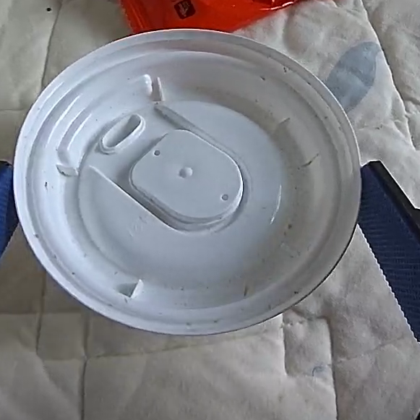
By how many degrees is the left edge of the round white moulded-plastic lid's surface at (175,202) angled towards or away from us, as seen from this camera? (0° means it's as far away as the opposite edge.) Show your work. Normal (right, down, forward): x=0.07, y=-0.27, z=-0.96
Result: 0 degrees
